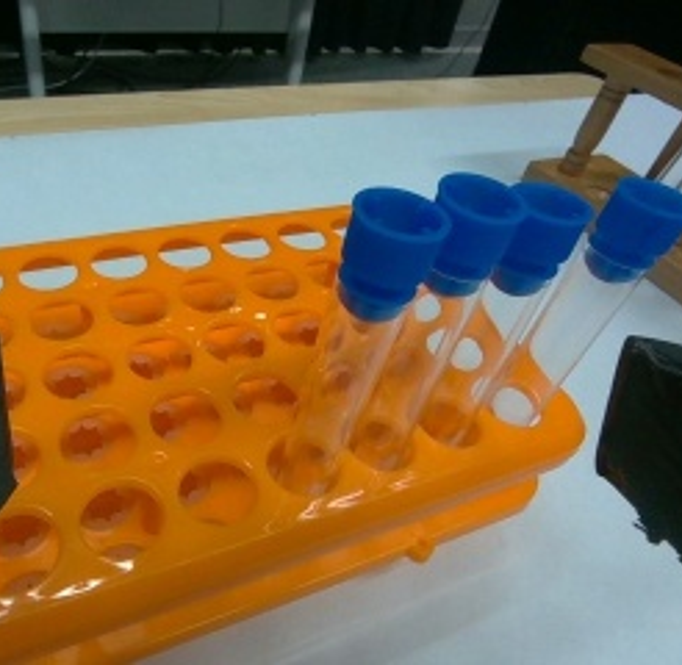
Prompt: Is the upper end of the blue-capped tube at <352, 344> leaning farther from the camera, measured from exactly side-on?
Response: No.

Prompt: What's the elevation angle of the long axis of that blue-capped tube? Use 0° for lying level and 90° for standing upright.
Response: 86°.

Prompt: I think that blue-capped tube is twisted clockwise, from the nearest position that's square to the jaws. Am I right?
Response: Yes.

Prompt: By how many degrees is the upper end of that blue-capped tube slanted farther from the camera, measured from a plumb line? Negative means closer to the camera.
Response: -4

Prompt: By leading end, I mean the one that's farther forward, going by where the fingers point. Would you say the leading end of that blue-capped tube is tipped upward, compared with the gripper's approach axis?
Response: No.

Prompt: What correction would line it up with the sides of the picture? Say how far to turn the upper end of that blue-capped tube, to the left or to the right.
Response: Turn it 21° left.

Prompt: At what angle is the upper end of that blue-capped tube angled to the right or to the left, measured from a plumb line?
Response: 2° right.

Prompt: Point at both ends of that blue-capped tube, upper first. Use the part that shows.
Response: <411, 193> and <295, 491>

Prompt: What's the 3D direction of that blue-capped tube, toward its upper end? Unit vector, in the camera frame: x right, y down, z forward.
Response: (0.24, -0.67, -0.71)

